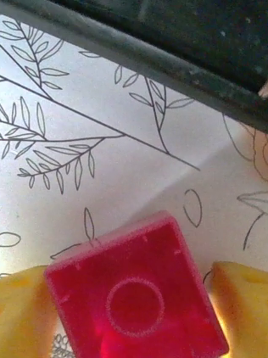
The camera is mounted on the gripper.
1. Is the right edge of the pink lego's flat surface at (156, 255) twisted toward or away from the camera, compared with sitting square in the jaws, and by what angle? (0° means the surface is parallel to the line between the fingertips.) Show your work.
Normal (right, down, forward): x=-0.01, y=0.08, z=-1.00
Line between the fingertips: x=1.00, y=-0.02, z=0.01
Result: Toward the camera by 1 degree
